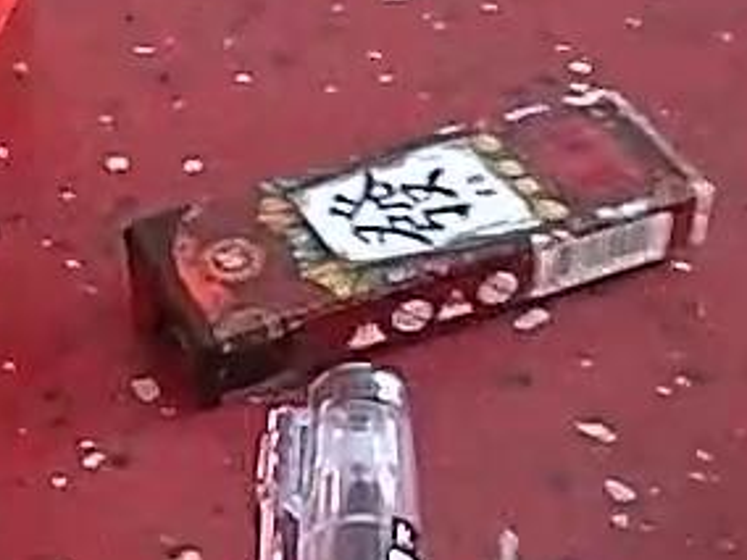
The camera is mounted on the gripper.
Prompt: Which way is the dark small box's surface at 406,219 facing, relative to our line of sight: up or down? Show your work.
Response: Normal (right, down, forward): (0.03, -0.74, -0.67)
Result: up

